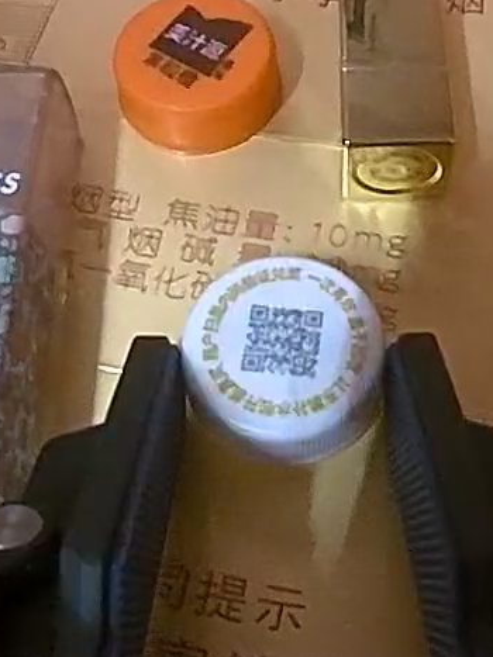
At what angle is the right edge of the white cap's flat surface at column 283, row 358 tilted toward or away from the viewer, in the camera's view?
4 degrees toward the viewer.

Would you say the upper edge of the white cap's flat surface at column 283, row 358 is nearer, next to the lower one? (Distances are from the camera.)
No.

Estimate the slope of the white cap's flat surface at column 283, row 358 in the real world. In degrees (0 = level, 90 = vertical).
3 degrees.

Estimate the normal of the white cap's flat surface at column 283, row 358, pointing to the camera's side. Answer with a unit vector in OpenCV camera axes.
x=-0.10, y=-0.41, z=-0.91

